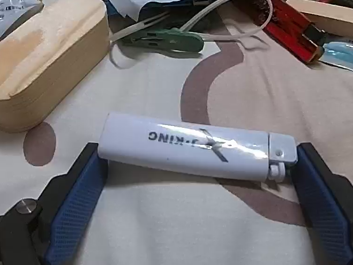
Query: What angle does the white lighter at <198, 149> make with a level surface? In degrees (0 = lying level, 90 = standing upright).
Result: 3°.
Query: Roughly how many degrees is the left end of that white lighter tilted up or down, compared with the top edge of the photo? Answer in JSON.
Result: {"direction": "up", "degrees": 8}
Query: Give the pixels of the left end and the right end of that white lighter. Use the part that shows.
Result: <100, 132> and <296, 160>
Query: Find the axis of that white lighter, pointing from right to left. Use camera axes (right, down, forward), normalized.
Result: [-0.99, -0.15, 0.06]
